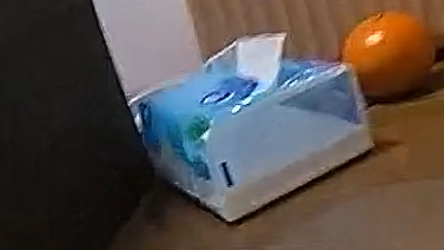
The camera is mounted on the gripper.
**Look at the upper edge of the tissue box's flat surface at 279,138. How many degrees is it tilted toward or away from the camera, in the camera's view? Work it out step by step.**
Normal (right, down, forward): [0.35, 0.04, -0.93]
Result: Toward by 4°.

